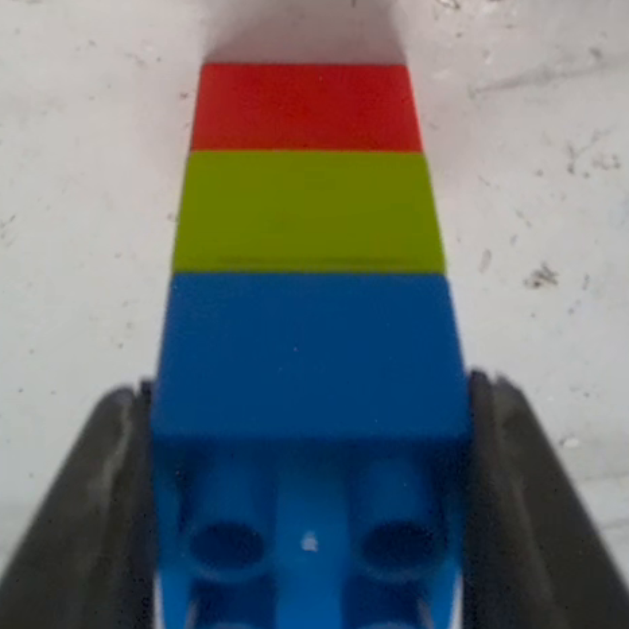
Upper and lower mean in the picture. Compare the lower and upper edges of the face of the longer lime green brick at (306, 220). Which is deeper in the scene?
upper
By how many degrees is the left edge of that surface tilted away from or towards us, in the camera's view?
0 degrees
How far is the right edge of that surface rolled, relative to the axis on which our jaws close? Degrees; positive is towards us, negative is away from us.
0
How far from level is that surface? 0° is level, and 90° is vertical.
89 degrees
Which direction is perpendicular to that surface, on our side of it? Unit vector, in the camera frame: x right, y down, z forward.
[0.01, -0.69, -0.73]
